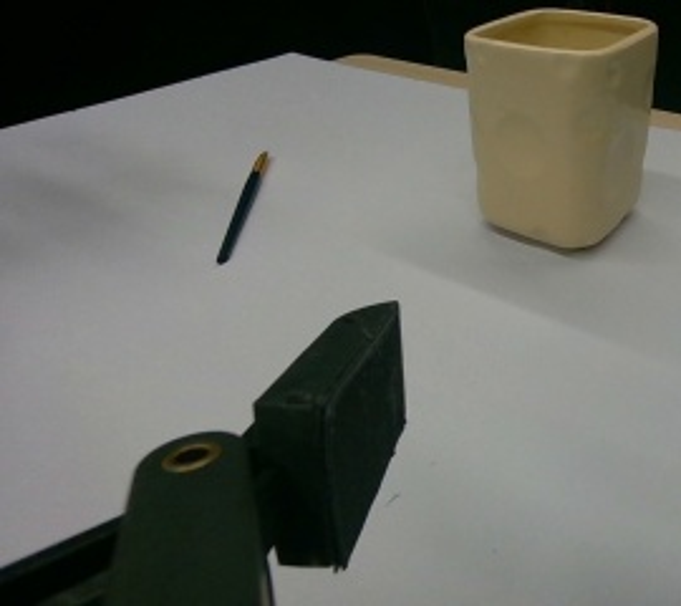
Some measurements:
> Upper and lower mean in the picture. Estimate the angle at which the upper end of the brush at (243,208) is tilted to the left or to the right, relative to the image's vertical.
To the right by 22 degrees
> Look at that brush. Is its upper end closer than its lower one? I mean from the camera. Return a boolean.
False
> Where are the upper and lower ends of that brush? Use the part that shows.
(265,152) and (220,264)
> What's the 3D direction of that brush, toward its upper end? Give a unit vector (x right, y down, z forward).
[0.06, -0.63, 0.77]
